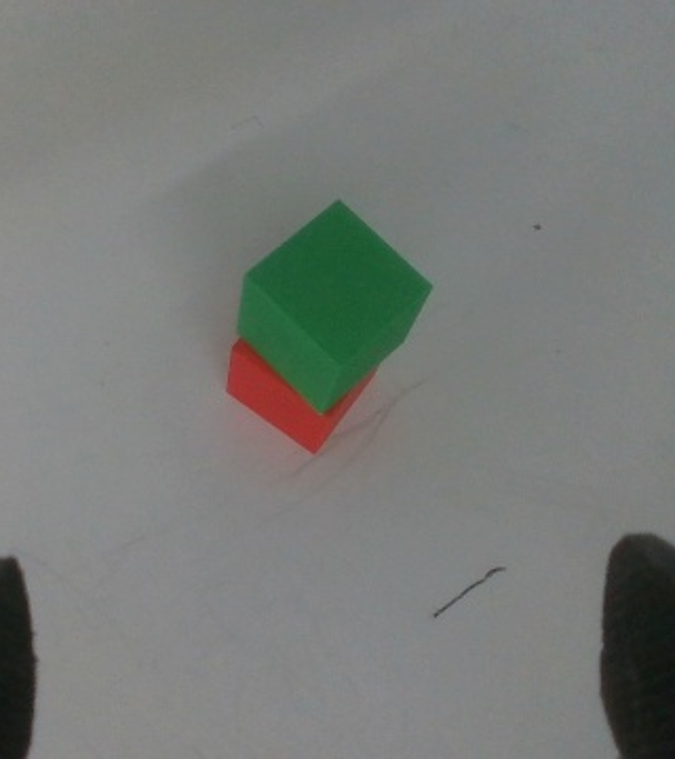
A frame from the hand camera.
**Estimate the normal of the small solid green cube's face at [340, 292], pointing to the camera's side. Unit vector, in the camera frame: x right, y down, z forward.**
(0.14, -0.28, -0.95)

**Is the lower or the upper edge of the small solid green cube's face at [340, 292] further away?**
The upper edge

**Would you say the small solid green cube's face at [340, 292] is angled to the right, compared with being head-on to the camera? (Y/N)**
Y

